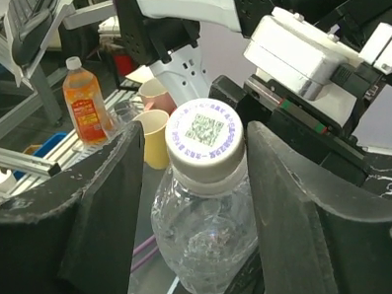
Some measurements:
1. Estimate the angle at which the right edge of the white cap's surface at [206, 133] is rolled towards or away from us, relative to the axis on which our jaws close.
6 degrees towards.
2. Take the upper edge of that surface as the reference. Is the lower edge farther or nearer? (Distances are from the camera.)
Nearer.
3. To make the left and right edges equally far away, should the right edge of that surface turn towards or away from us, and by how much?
Turn it 6 degrees away from us.
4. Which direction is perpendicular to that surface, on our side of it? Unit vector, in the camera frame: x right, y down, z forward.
x=-0.12, y=-0.40, z=-0.91
